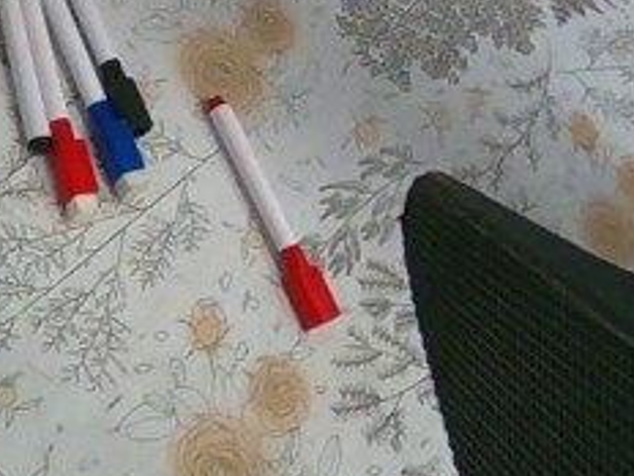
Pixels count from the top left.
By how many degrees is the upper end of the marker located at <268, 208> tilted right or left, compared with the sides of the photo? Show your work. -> Ends: upper <213, 97>; lower <324, 324>
Result: left by 26°
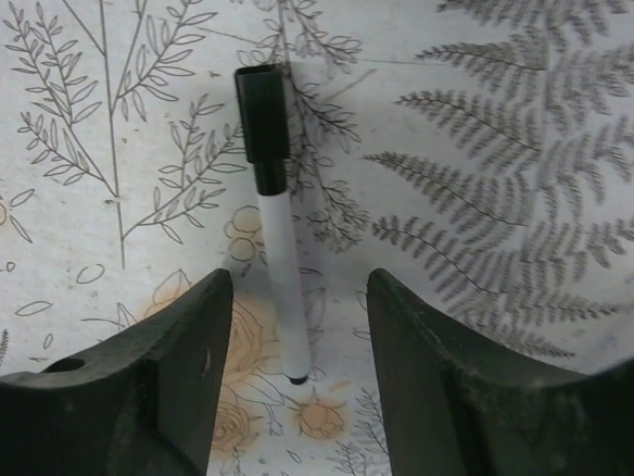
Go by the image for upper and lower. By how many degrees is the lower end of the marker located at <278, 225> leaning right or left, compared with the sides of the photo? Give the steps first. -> Ends: lower <300, 384>; upper <256, 66>
Result: right by 8°
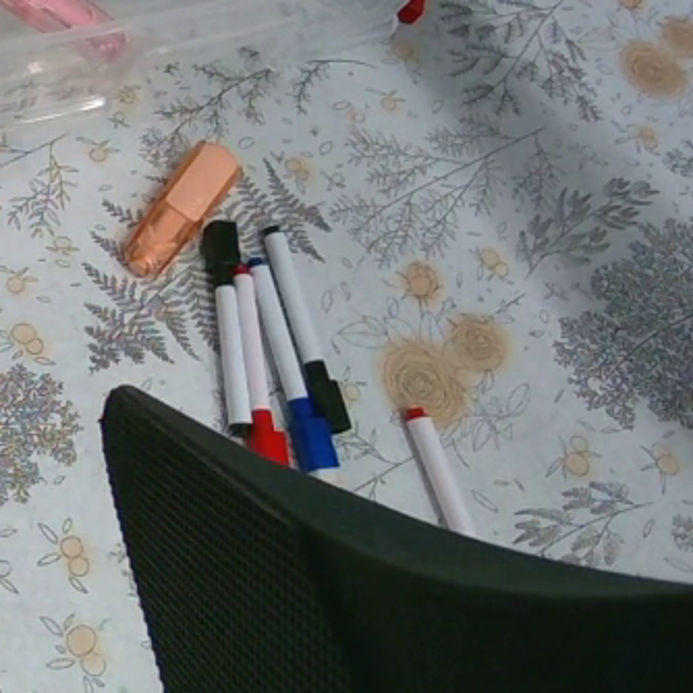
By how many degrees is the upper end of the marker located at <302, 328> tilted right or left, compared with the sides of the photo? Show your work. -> Ends: upper <270, 226>; lower <336, 433>
Result: left by 18°
